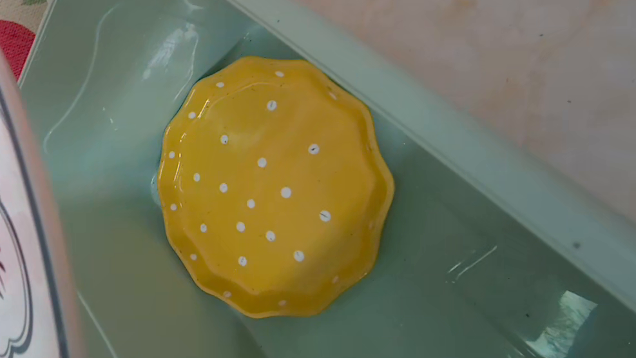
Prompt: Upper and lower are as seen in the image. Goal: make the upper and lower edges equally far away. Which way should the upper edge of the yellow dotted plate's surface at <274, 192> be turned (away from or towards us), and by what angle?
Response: turn it 3° away from us

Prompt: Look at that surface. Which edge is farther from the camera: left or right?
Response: left

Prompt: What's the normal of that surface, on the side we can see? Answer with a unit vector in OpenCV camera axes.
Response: (-0.40, 0.03, -0.92)

